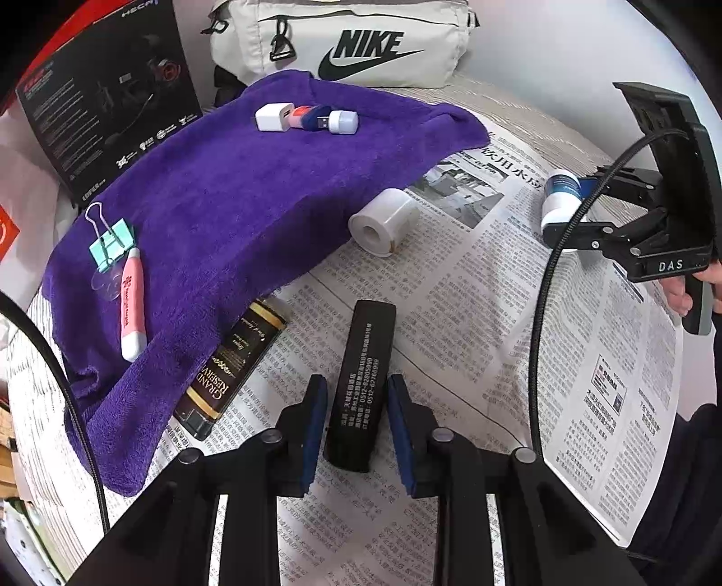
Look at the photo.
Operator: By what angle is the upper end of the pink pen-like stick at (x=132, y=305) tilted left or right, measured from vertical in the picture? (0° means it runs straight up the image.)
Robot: left by 1°
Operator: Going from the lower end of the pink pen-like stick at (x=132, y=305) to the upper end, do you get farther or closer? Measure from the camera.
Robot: farther
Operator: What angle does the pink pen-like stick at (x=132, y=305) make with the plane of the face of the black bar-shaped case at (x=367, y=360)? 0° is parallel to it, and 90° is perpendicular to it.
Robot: 1°
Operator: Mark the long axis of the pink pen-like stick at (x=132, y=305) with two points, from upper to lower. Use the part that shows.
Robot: (x=134, y=247) and (x=135, y=362)
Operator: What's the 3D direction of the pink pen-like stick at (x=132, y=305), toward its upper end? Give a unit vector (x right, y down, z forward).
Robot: x=-0.44, y=-0.79, z=0.43
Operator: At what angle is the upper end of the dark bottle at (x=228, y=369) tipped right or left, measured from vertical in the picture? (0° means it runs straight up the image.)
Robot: right by 36°
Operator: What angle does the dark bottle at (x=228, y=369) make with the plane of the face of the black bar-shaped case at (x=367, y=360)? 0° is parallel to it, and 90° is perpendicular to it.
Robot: 2°
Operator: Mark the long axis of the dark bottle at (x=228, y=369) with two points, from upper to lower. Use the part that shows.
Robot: (x=274, y=309) and (x=185, y=430)
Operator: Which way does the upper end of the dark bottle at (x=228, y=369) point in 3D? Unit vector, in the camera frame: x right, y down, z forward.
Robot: x=0.54, y=-0.73, z=0.41
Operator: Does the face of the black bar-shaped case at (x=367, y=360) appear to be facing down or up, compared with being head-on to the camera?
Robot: up
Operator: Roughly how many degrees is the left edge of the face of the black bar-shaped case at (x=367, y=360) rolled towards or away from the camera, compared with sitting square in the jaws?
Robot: 0°
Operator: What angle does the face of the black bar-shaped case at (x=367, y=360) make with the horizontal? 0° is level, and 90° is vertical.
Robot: 3°
